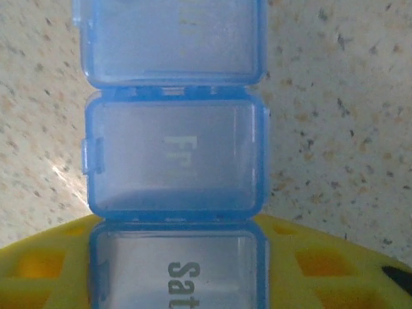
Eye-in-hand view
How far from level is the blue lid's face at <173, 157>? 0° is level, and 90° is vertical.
15 degrees.
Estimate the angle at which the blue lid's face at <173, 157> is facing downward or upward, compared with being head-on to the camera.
Down by 10 degrees.
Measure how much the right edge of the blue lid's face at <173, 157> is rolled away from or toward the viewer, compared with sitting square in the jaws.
Toward by 2 degrees.
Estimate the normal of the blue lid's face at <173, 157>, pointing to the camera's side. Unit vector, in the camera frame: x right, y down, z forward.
x=0.05, y=0.17, z=-0.98
